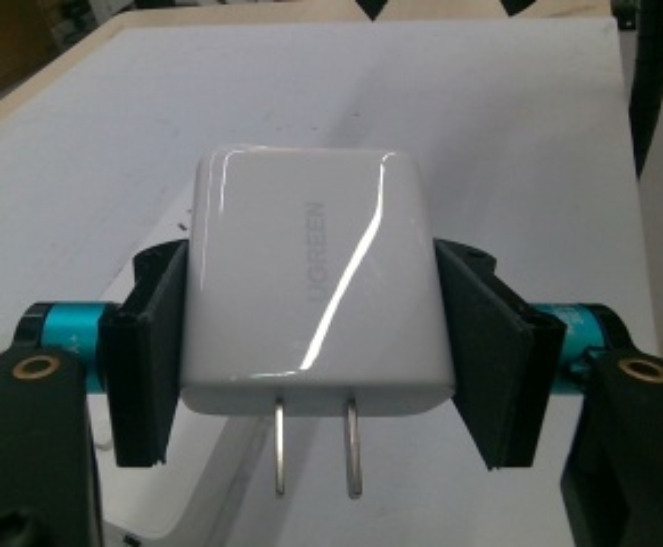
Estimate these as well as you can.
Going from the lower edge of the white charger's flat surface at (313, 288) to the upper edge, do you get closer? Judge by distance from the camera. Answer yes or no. No.
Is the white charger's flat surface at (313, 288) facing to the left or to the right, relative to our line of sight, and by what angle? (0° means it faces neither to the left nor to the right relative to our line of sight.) To the right by 5°.
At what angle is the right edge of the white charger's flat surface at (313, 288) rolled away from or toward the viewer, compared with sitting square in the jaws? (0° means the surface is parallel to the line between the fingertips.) 0°.
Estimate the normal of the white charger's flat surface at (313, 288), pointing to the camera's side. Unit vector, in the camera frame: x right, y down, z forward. x=0.11, y=-0.46, z=-0.88
